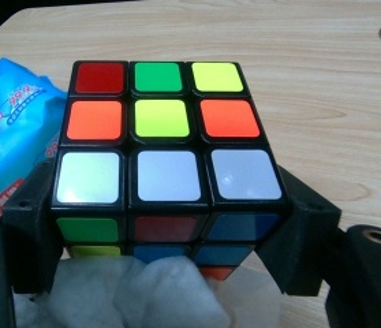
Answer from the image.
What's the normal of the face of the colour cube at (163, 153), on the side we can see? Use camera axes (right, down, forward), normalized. [0.18, -0.52, -0.84]
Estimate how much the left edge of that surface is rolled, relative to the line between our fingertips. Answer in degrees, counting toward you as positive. -1
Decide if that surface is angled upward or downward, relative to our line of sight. upward
